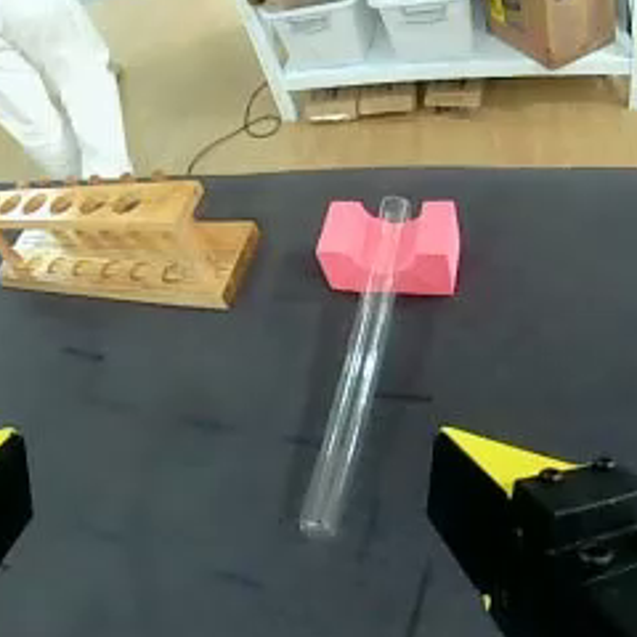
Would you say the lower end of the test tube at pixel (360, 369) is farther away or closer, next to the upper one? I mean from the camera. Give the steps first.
Ends: lower (312, 538); upper (398, 197)
Axis, upper to lower (right, down, forward): x=-0.25, y=0.89, z=-0.37
Result: Closer
